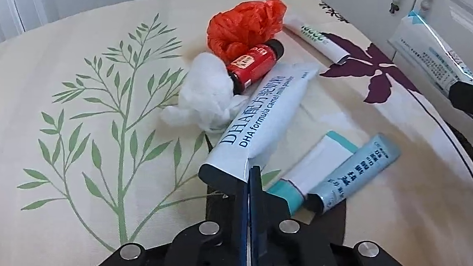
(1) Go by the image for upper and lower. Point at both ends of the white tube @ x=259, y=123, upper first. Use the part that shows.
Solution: x=307, y=58 and x=211, y=187
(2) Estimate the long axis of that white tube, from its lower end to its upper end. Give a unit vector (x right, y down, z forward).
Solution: [0.51, -0.62, 0.60]
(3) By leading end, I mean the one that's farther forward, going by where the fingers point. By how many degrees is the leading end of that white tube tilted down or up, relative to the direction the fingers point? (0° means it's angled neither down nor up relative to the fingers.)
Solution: 26 deg up
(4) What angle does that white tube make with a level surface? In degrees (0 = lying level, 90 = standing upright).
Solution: 4 deg
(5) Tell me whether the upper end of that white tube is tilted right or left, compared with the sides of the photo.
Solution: right
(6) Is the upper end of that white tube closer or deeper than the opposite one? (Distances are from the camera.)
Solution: deeper
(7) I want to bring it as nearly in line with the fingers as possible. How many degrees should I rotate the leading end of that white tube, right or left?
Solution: turn it 31 deg left
